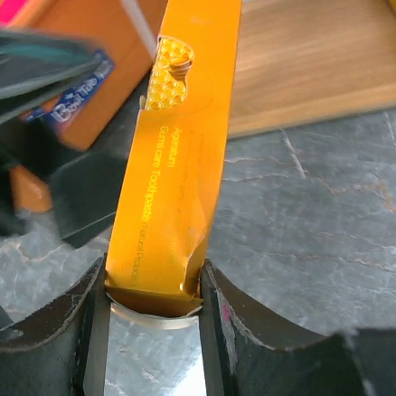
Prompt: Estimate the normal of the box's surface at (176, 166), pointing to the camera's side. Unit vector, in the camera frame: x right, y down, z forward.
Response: (0.08, -0.47, -0.88)

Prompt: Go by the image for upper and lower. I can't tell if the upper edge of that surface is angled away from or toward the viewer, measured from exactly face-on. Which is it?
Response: away

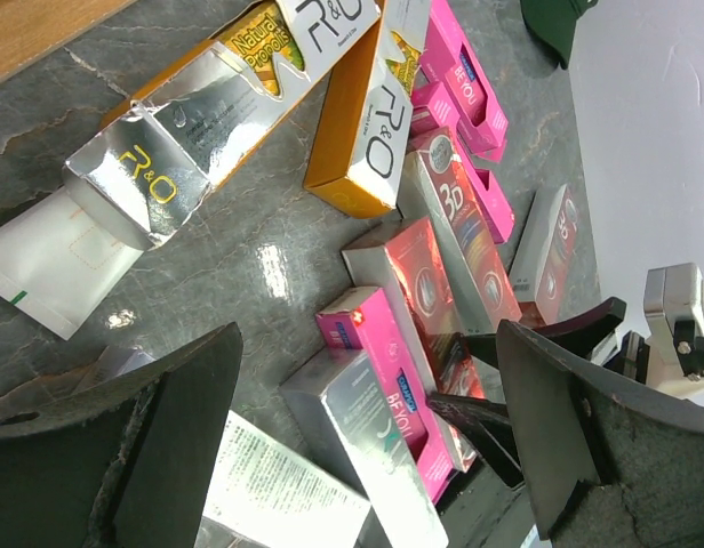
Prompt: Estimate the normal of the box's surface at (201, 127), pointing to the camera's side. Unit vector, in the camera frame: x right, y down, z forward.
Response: (0.71, -0.04, -0.70)

